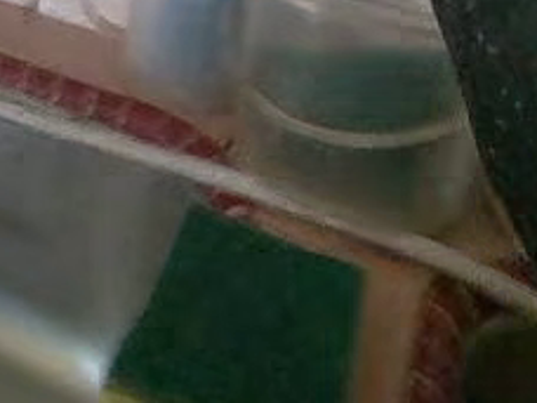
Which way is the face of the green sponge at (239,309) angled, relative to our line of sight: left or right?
right
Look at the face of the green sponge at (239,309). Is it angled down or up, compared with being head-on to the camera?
up
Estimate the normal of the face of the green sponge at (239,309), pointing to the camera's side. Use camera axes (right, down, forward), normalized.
x=0.15, y=-0.80, z=-0.58
